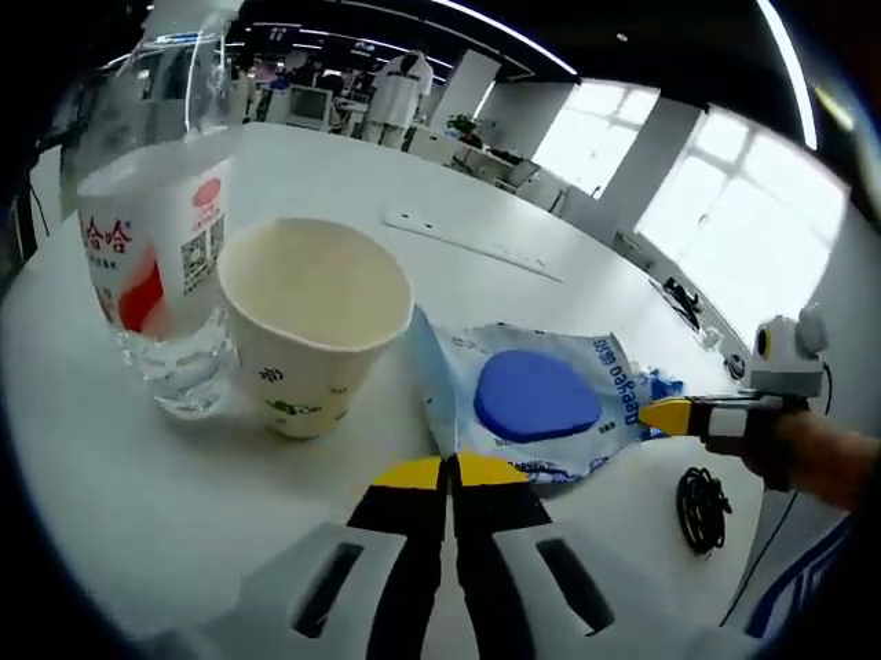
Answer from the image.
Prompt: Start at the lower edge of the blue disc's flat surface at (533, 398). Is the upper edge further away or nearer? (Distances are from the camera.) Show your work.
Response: Normal (right, down, forward): x=0.33, y=-0.67, z=-0.67
Result: further away

